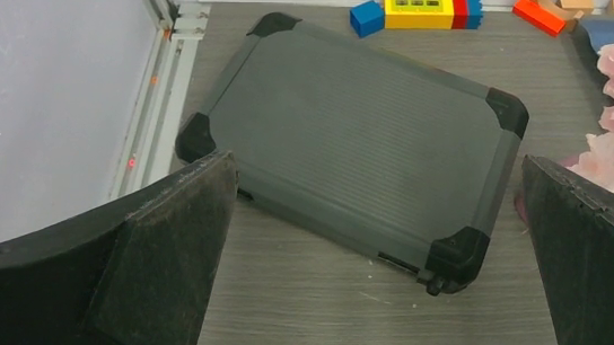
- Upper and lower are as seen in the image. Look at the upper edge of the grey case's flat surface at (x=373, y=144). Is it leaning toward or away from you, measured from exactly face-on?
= away from me
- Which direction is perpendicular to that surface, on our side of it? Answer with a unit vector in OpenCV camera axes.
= [-0.12, -0.37, -0.92]
